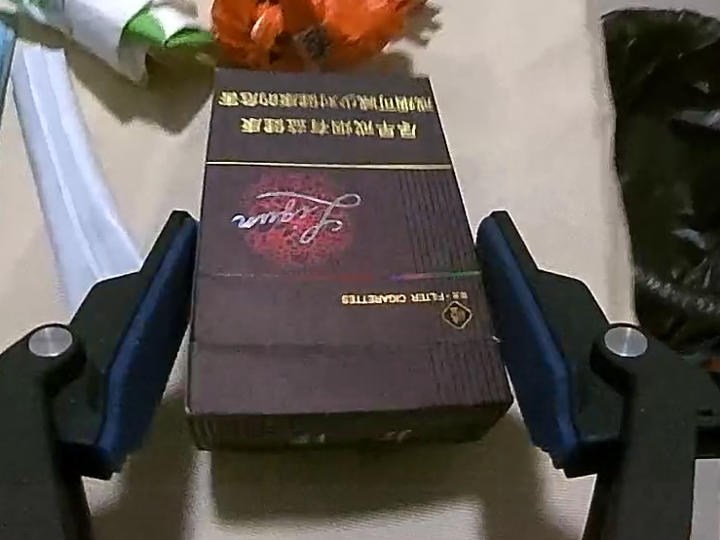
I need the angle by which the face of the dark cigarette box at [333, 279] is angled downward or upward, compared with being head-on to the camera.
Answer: 31° up
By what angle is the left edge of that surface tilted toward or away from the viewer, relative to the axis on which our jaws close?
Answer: 5° toward
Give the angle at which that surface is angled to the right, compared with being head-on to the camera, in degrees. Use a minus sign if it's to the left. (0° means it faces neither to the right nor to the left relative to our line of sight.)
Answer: 5
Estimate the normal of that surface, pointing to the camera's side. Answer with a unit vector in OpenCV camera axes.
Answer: x=0.11, y=-0.53, z=-0.84
